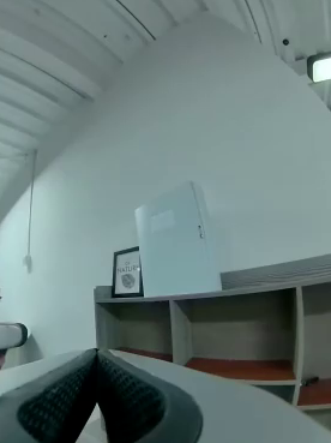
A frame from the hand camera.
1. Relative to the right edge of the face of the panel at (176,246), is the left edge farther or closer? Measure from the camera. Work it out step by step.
Normal (right, down, forward): [-0.57, -0.20, -0.80]
Result: farther
